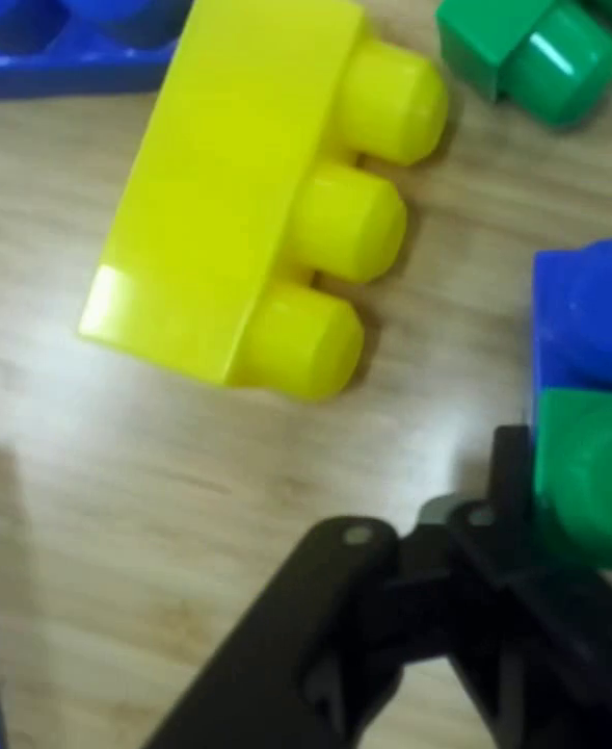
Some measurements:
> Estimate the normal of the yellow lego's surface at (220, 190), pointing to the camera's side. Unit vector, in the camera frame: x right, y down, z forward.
x=-0.27, y=-0.03, z=-0.96
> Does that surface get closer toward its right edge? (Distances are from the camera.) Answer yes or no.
yes
